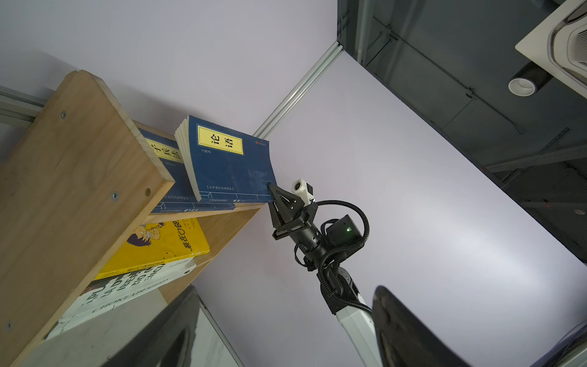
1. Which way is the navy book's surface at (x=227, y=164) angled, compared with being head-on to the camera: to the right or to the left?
Right.
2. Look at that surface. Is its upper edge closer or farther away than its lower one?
Farther away.
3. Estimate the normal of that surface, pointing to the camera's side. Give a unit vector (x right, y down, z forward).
x=0.78, y=-0.34, z=-0.53
